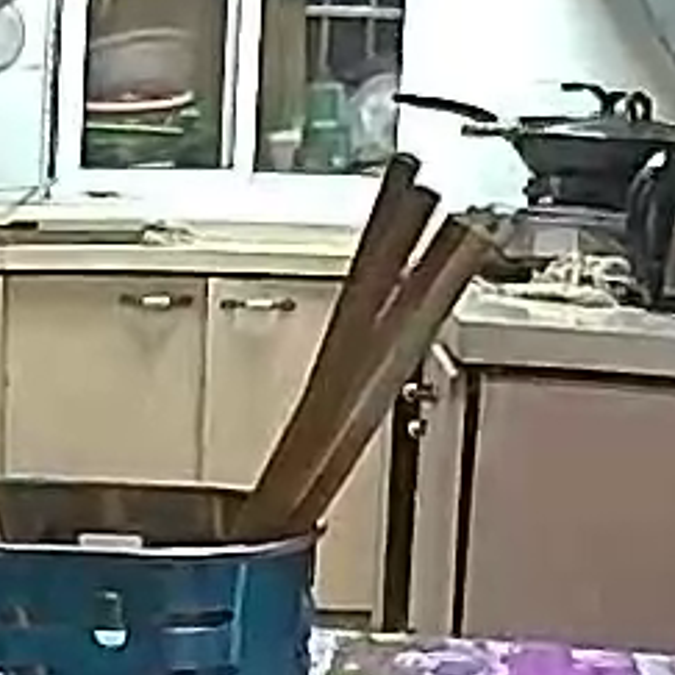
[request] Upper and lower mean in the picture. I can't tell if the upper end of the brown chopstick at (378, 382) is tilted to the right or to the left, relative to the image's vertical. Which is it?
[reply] To the right
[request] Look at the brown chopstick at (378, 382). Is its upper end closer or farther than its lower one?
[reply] Closer
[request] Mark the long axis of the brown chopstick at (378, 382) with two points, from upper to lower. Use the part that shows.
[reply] (484, 212) and (274, 554)
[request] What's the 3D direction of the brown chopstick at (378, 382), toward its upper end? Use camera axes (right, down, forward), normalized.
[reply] (0.50, -0.85, -0.19)
